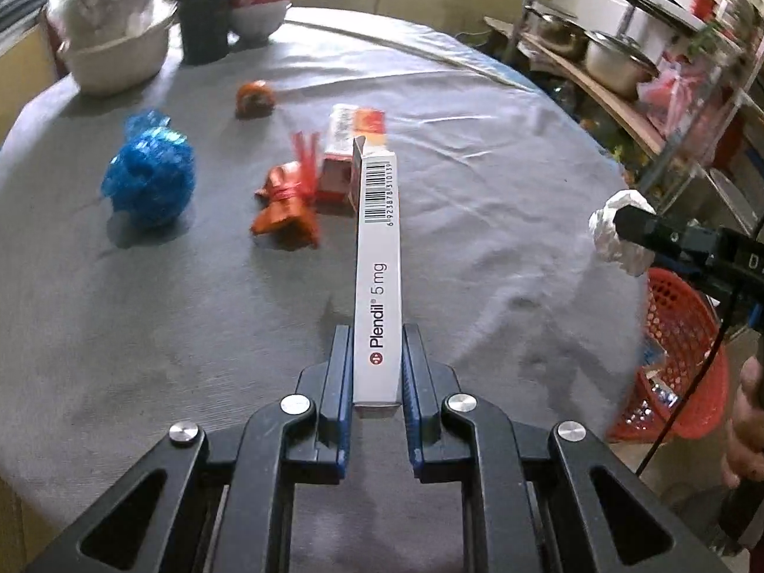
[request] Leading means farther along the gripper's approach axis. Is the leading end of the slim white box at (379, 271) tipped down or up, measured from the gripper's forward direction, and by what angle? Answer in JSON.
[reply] {"direction": "up", "degrees": 40}
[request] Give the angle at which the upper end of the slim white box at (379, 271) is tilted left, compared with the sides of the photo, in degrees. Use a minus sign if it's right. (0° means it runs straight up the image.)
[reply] -1
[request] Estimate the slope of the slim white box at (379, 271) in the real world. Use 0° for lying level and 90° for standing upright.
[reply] 4°.
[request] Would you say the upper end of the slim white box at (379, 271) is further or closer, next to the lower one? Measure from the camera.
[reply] Further.
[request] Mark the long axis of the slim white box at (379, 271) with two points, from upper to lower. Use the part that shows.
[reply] (381, 137) and (377, 406)
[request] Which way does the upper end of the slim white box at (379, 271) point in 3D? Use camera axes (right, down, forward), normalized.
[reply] [0.01, -0.89, 0.46]
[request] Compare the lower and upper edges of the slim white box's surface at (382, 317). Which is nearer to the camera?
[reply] The lower edge.
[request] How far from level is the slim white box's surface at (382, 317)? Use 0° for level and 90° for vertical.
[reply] 9°.
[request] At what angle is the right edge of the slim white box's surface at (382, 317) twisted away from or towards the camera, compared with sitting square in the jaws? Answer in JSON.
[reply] {"direction": "towards", "degrees": 1}
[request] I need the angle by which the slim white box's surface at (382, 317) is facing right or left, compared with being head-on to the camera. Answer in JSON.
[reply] {"direction": "right", "degrees": 2}
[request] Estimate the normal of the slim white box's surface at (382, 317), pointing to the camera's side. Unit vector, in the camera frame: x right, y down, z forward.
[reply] [0.03, -0.47, -0.88]
